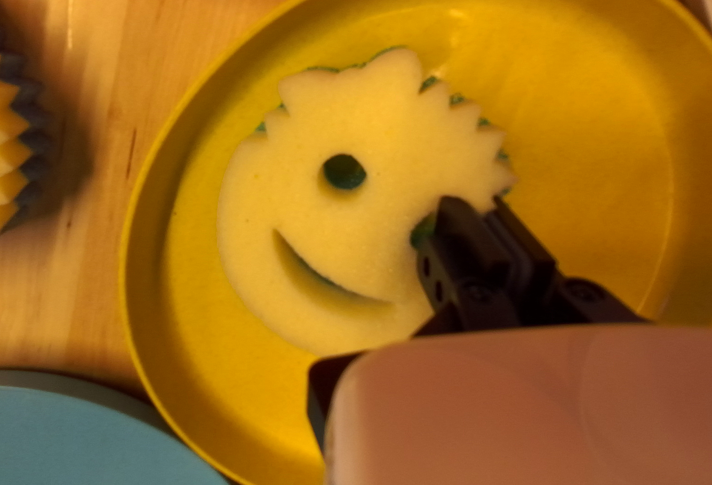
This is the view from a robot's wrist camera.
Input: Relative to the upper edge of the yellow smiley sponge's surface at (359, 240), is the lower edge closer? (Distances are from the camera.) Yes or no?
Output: No
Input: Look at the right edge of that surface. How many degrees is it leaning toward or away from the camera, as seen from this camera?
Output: Toward by 1°
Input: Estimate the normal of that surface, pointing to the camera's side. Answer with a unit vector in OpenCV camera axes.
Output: [-0.03, 0.28, -0.96]
